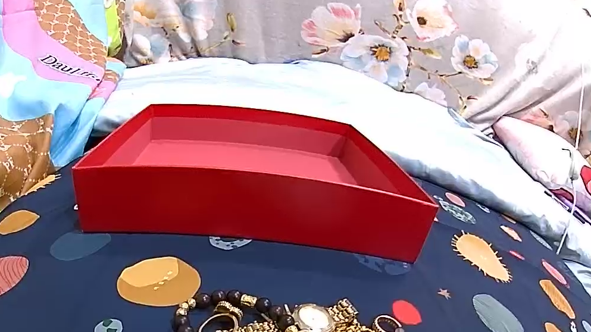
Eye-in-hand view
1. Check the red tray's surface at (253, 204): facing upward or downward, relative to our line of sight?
Downward
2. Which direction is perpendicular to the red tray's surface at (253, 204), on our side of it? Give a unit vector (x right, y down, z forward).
x=0.12, y=0.34, z=-0.93
